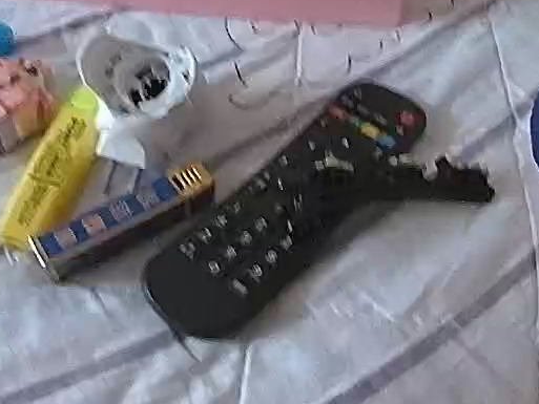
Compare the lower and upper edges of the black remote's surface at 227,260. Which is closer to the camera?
Lower
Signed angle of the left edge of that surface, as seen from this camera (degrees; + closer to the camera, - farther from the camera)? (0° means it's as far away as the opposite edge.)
-5
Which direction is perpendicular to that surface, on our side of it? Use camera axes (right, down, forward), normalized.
x=-0.04, y=-0.54, z=-0.84
